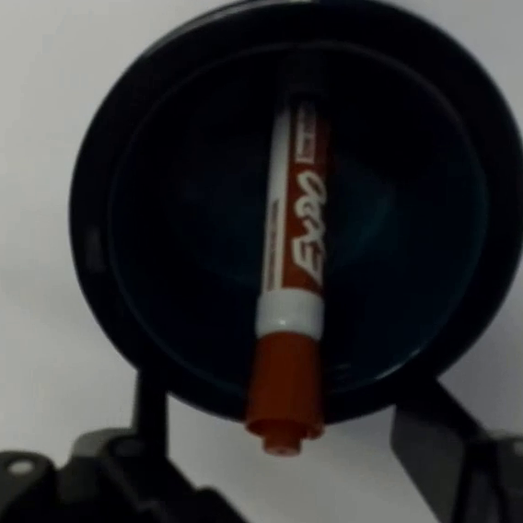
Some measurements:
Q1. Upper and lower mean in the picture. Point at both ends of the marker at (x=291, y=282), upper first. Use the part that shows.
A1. (x=304, y=100) and (x=279, y=455)

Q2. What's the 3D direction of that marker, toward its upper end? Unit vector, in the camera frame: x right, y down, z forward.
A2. [0.07, -0.87, 0.49]

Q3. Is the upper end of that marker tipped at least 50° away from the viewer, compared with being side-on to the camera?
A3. No.

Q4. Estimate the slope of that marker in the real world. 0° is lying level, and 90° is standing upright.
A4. 47°.

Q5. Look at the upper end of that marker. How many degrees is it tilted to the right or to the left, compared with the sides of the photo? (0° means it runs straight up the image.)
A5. 4° right.

